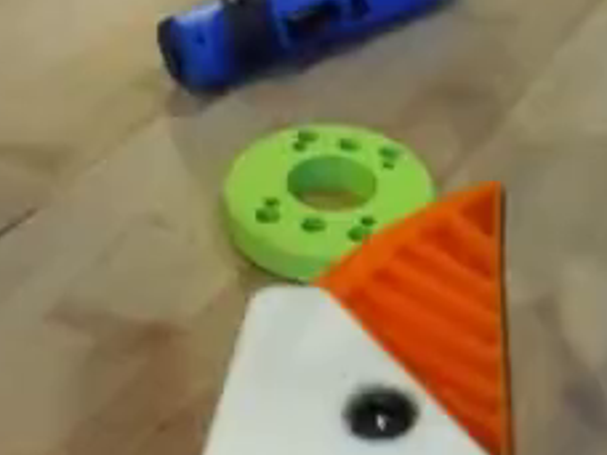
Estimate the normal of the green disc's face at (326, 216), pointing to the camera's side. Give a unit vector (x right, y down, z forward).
[0.01, -0.75, -0.67]

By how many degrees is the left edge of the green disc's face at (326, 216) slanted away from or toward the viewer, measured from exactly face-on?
2° toward the viewer

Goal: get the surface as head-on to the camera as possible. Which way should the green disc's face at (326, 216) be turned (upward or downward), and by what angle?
Turn it 49° downward

